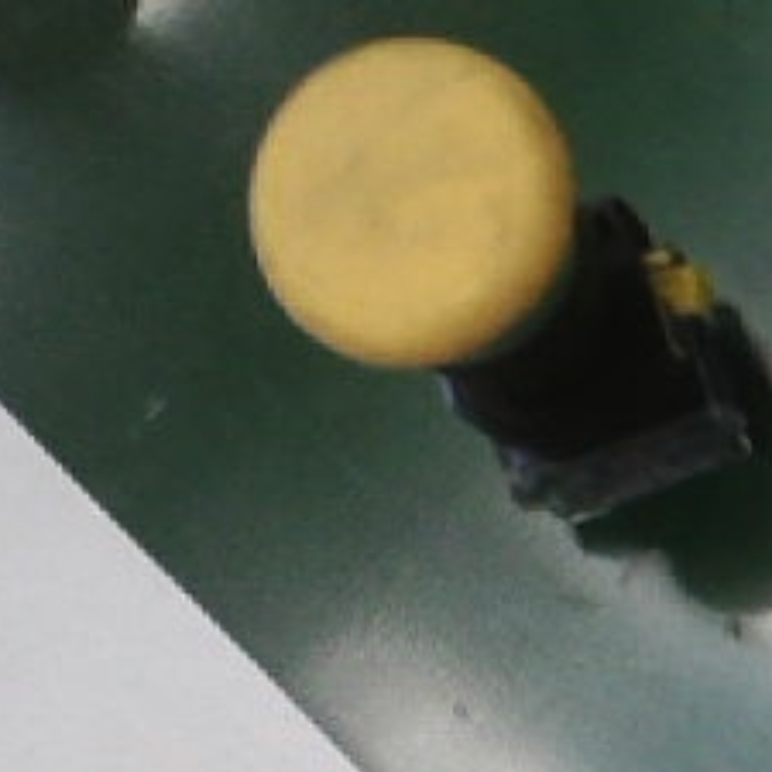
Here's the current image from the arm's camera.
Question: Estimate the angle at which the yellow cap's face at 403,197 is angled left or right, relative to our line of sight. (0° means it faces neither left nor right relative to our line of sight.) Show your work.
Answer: Normal (right, down, forward): (-0.41, -0.20, -0.89)
Result: Left by 24 deg.

